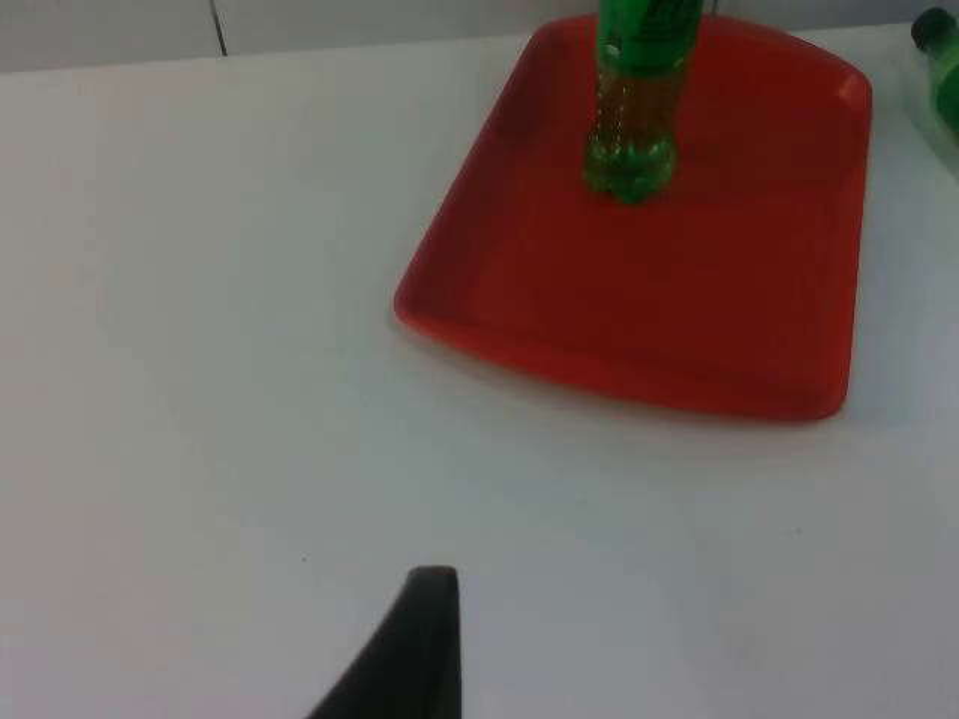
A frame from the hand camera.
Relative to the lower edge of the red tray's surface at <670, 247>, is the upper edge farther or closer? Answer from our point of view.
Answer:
Farther
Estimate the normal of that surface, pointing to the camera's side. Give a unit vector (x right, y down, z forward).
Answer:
(0.00, -0.65, -0.76)
